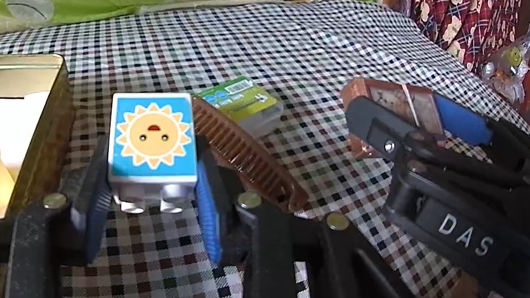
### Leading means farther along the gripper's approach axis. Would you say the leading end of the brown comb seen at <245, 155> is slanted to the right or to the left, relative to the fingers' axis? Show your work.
Ends: left <189, 100>; right <300, 209>
Axis, right to left (right, down, forward): (-0.73, -0.69, 0.02)
Fingers: (-0.35, -0.50, 0.79)
Result: left

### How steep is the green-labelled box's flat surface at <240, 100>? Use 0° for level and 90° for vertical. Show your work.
Normal (right, down, forward): (0.21, -0.67, -0.71)
Up: (0.22, -0.67, -0.71)
Result: 1°

